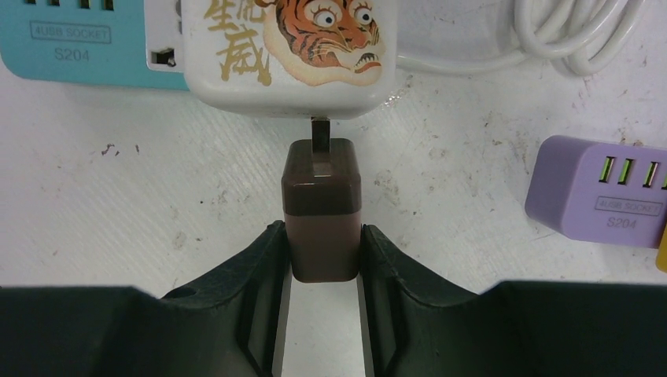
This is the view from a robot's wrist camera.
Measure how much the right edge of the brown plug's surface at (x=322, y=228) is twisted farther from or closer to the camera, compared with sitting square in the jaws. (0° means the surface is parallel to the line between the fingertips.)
Farther from the camera by 3 degrees.
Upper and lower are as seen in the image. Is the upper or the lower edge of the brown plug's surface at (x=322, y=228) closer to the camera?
The upper edge.
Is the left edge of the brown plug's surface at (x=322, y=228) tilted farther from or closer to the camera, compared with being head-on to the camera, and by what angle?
Closer to the camera by 2 degrees.
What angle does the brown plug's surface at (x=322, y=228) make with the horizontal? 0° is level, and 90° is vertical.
8 degrees.
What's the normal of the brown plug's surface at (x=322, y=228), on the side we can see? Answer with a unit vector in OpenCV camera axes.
[0.07, 0.36, -0.93]
